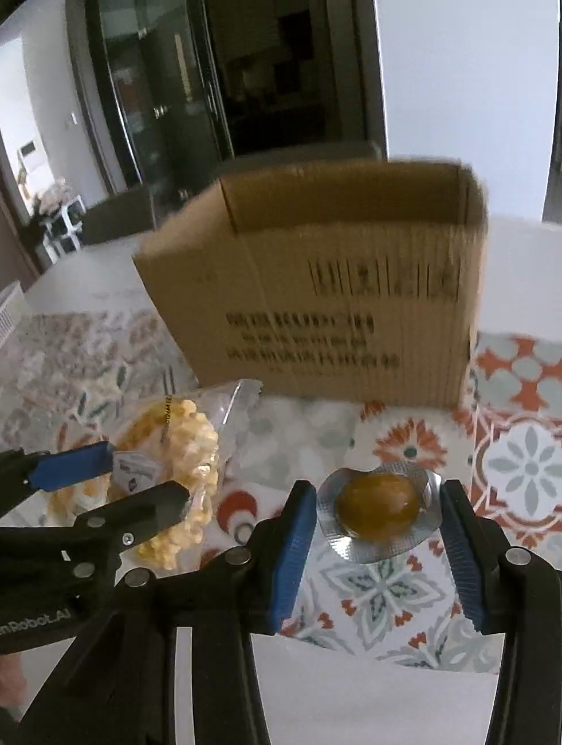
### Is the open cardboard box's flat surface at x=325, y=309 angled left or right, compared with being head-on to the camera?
left

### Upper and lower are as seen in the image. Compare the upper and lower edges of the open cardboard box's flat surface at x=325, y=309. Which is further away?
lower

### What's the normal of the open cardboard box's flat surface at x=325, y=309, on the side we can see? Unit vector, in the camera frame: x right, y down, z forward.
[-0.30, 0.76, -0.57]

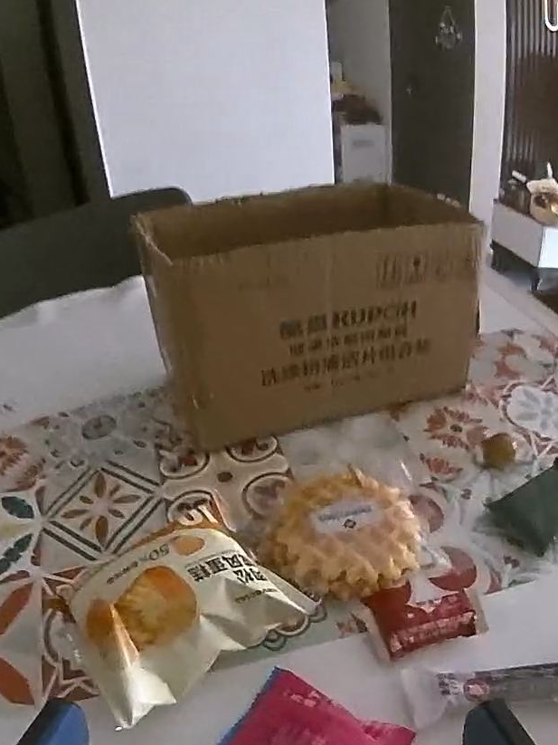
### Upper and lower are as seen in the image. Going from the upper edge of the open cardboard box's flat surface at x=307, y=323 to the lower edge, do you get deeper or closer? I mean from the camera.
deeper

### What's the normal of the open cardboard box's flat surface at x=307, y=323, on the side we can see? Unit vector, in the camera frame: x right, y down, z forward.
[0.33, 0.49, -0.81]

